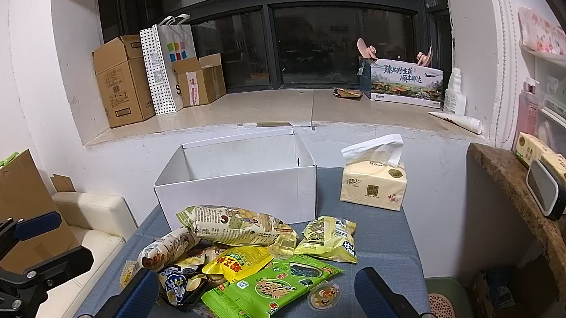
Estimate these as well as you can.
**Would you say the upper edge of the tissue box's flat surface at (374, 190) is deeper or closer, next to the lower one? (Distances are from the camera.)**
Closer.

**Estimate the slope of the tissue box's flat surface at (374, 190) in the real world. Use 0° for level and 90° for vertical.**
90 degrees.

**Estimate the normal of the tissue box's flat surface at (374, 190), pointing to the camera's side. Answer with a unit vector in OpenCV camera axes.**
(-0.36, 0.43, -0.83)

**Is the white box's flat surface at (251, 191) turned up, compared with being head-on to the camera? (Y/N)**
N

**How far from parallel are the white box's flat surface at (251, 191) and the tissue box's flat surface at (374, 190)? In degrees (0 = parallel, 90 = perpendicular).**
29 degrees.

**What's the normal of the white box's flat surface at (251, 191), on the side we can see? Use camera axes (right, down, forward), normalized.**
(0.13, 0.43, -0.89)

